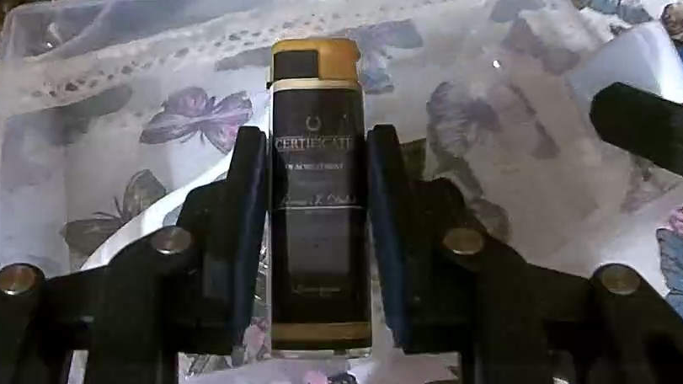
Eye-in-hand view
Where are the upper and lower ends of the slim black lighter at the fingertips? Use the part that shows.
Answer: column 316, row 38 and column 318, row 356
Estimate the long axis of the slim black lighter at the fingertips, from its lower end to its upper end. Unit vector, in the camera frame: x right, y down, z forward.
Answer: x=-0.02, y=-0.98, z=0.22
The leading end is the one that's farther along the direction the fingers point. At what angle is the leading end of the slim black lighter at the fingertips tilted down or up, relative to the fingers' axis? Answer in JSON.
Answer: {"direction": "up", "degrees": 42}
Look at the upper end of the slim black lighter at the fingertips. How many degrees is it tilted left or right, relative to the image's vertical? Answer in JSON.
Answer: {"direction": "none", "degrees": 0}
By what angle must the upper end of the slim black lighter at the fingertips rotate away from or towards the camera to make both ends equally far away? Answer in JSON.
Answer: {"turn": "towards", "degrees": 13}
